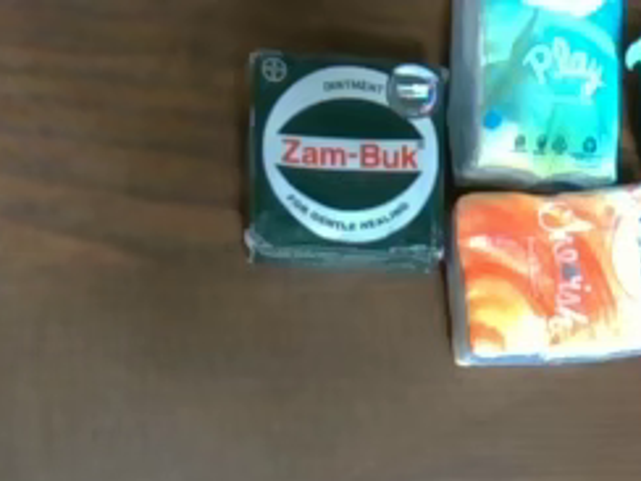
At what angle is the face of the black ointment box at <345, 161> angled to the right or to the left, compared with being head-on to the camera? right by 6 deg
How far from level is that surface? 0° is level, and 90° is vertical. 1 deg
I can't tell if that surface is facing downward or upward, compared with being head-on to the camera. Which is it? up
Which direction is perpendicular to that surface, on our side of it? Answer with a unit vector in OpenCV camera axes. [0.08, -0.24, -0.97]
